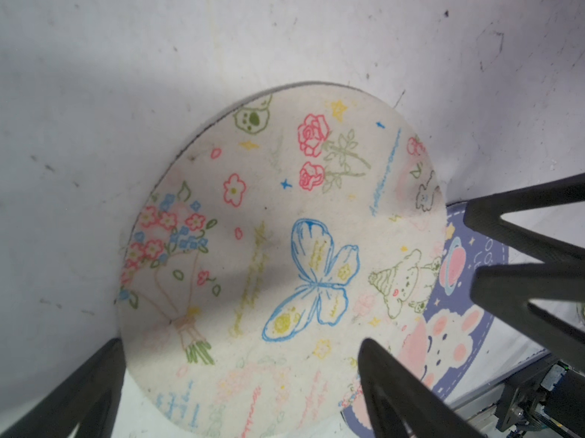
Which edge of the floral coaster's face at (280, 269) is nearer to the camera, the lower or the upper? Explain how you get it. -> Normal (right, down, forward): [0.54, 0.28, -0.79]
Result: upper
